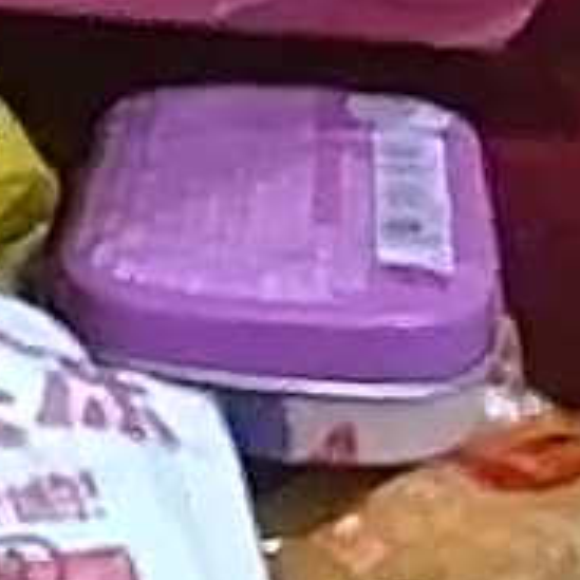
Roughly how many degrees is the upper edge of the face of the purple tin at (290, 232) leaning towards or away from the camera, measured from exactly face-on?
Away from the camera by 62 degrees.
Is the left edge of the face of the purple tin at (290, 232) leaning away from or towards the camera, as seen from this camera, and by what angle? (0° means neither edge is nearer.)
Towards the camera by 8 degrees.
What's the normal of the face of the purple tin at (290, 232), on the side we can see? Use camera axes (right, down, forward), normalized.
(0.07, -0.86, -0.50)
